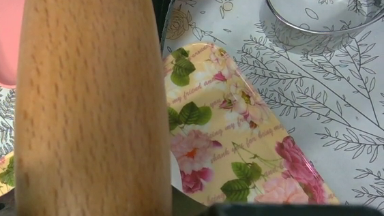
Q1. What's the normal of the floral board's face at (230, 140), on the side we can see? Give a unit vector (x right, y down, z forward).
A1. x=0.00, y=-0.22, z=-0.98

